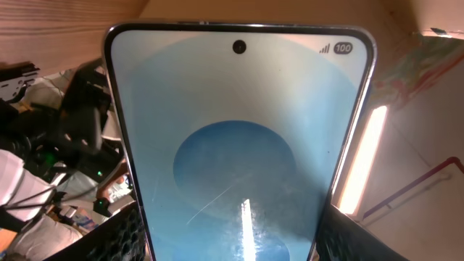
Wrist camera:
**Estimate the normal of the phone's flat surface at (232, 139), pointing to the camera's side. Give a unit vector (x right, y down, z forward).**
[-0.01, 0.44, -0.90]

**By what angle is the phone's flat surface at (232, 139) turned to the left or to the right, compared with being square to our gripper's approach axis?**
0 deg

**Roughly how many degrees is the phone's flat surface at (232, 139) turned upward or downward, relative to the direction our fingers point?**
0 deg

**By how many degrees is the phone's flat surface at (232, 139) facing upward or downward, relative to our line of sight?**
downward by 28 deg

